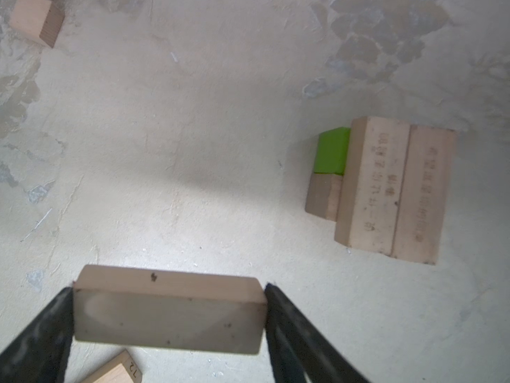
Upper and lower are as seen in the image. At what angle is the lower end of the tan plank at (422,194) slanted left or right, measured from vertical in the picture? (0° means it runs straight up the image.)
7° left
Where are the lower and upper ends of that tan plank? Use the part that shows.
(414,262) and (431,124)
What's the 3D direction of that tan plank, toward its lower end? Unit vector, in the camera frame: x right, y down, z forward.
[-0.13, 0.99, 0.05]
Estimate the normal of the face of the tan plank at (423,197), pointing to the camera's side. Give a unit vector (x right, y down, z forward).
[0.25, 0.08, -0.97]
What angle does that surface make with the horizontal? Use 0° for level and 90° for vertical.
0°
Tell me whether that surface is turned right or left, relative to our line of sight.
right
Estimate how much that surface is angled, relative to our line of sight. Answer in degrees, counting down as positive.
6
